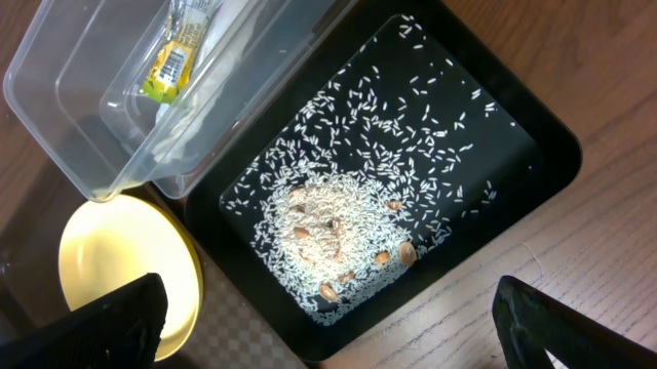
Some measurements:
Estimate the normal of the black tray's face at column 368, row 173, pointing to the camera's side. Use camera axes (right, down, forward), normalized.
x=-0.27, y=0.13, z=-0.96
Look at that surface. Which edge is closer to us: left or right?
Right
